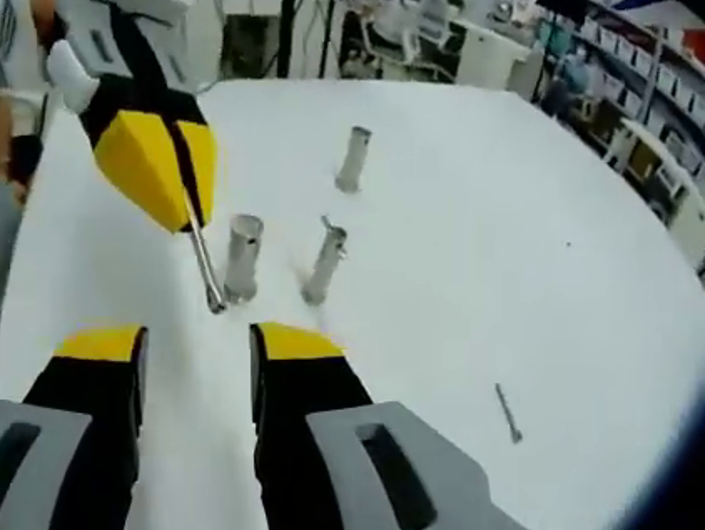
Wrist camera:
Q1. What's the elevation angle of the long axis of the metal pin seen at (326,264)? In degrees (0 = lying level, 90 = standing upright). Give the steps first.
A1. Ends: upper (341,223); lower (310,303)
Axis, lower to upper (right, down, forward): [0.29, -0.66, -0.69]
Up: [0.30, -0.65, -0.69]
Result: 89 degrees

